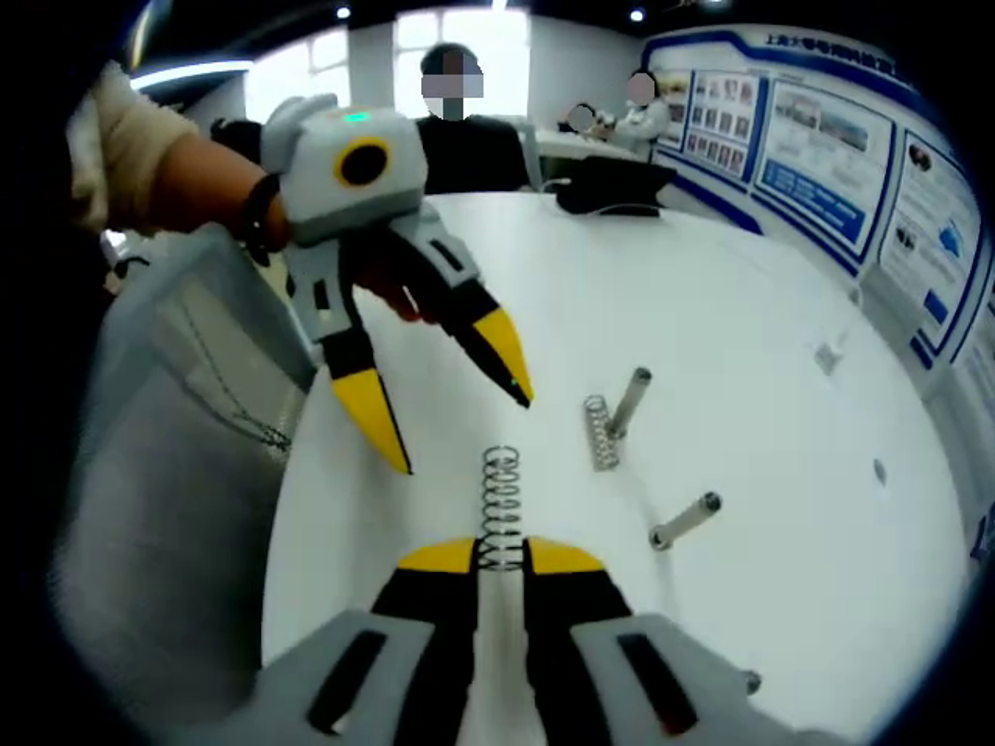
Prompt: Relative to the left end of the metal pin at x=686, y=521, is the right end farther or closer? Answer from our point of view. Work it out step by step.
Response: Ends: right x=719, y=496; left x=651, y=544
Axis, left to right (right, down, forward): (0.02, -0.69, -0.73)
Result: Closer

